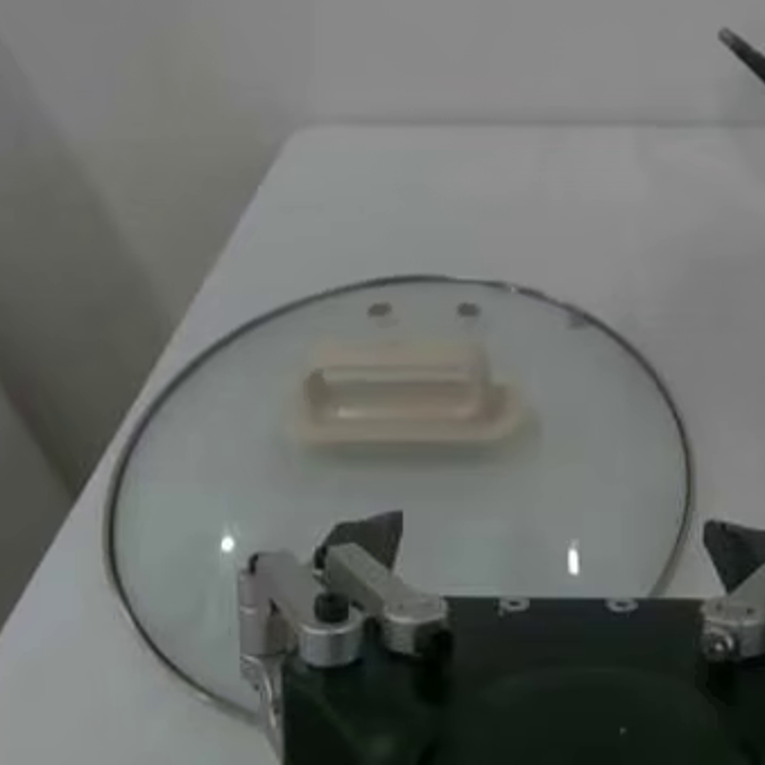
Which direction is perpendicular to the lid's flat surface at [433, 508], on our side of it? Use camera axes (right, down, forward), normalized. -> [-0.12, -0.70, -0.71]
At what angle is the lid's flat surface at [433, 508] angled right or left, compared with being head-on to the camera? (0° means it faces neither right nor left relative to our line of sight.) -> Left by 5°.
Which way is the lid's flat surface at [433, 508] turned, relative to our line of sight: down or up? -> Up.
